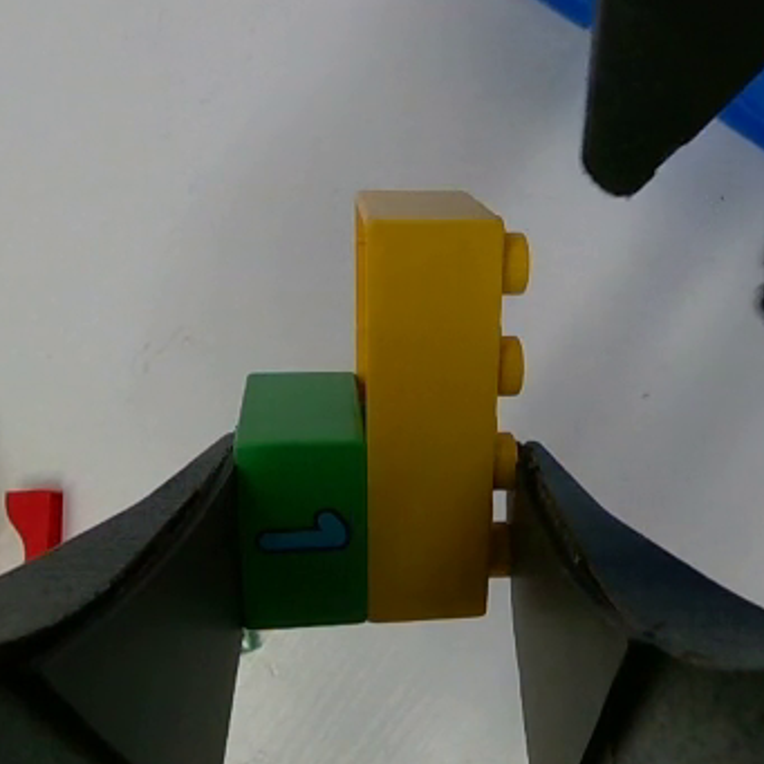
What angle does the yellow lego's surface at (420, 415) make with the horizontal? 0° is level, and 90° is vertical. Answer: 29°.
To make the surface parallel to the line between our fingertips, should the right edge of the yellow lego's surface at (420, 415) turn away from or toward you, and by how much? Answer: Turn it toward me by 6°.
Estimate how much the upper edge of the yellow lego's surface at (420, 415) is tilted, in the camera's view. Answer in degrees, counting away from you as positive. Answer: -20
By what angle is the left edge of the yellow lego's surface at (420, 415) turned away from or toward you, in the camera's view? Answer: Toward by 6°.
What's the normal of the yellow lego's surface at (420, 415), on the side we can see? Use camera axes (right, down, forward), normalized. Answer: [0.06, 0.30, -0.95]
